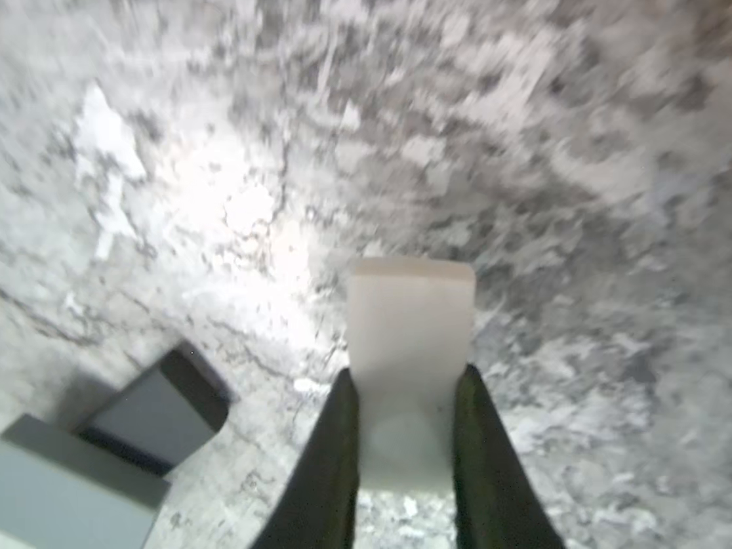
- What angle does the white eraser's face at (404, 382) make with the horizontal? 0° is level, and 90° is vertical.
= 4°
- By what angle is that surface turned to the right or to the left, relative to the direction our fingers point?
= To the right by 2°
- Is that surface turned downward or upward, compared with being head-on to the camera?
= Downward
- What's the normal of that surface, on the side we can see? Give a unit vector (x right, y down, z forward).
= [-0.07, 0.33, -0.94]
